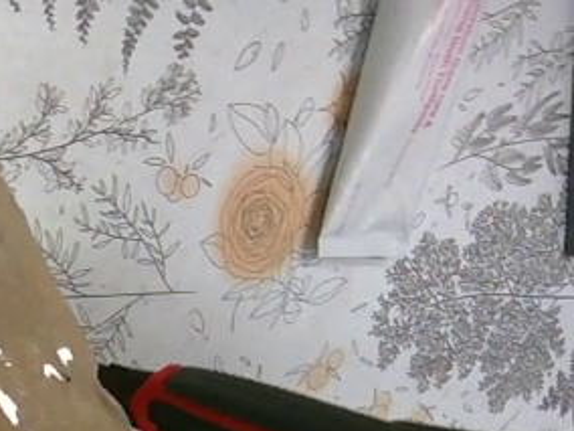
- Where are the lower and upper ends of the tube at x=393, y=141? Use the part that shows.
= x=356, y=262 and x=437, y=0
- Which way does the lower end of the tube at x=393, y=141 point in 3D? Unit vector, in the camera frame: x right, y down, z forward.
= x=-0.17, y=0.96, z=0.21
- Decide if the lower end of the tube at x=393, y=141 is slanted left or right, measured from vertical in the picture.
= left
